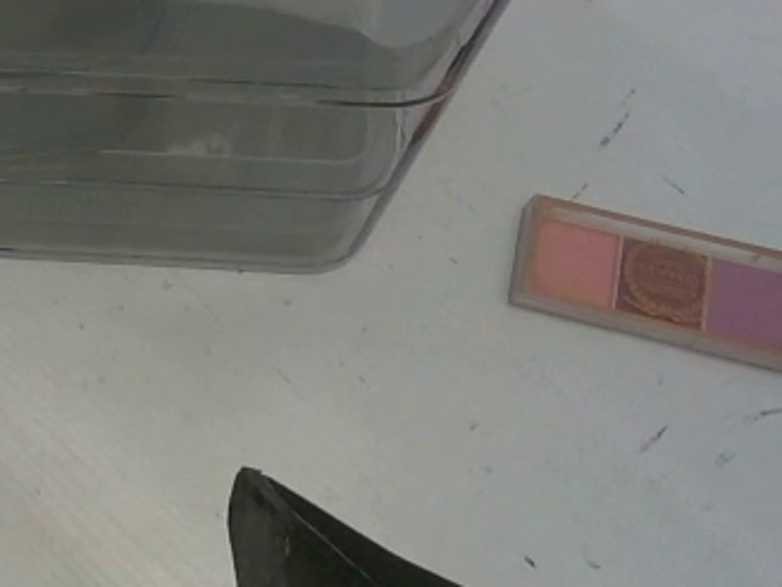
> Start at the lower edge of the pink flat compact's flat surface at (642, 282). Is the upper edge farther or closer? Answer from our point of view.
Farther.
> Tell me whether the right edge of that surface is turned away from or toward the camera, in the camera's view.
Away from the camera.
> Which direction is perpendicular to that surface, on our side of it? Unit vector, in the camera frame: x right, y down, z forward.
x=0.29, y=-0.41, z=-0.86
